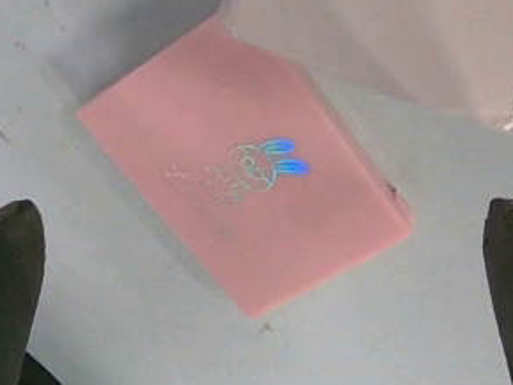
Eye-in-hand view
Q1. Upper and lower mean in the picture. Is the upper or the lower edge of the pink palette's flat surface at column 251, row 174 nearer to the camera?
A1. Upper.

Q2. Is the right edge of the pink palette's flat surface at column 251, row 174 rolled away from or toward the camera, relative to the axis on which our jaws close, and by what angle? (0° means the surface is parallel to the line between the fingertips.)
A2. 6 degrees toward.

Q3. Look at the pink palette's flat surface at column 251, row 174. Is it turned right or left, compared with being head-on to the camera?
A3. Left.

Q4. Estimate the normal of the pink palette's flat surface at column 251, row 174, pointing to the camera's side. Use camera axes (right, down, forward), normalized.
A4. (-0.12, 0.48, -0.87)

